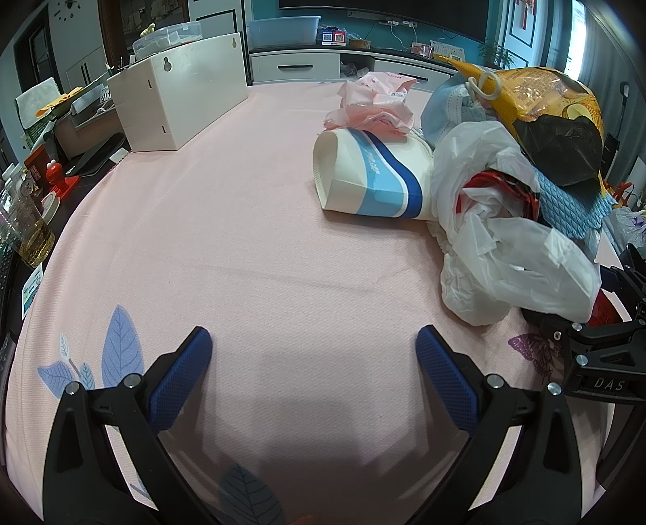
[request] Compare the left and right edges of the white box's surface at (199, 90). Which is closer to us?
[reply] left
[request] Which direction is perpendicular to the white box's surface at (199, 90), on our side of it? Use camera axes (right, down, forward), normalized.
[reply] [0.97, 0.21, -0.13]
